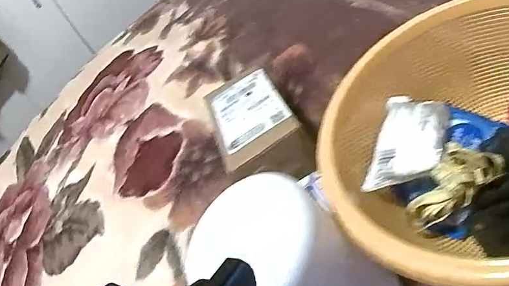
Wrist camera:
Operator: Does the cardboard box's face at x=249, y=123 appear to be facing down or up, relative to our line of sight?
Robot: up
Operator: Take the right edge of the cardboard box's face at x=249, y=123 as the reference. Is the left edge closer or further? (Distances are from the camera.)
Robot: further
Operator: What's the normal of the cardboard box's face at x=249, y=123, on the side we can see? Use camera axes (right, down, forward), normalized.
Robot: [-0.48, -0.66, -0.58]
